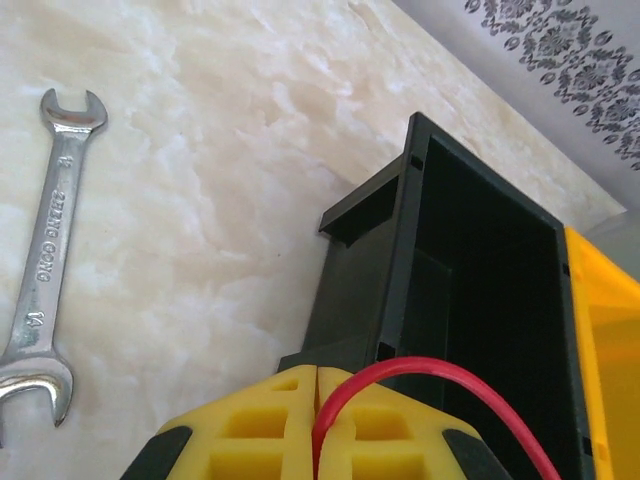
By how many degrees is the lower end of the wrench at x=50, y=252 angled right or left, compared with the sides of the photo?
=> 9° left
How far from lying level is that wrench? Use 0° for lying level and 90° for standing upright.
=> 0°
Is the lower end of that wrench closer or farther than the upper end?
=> Closer
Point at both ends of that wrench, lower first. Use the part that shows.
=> x=22, y=430 and x=75, y=87
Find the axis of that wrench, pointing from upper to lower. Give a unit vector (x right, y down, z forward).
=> [0.11, 0.92, -0.37]
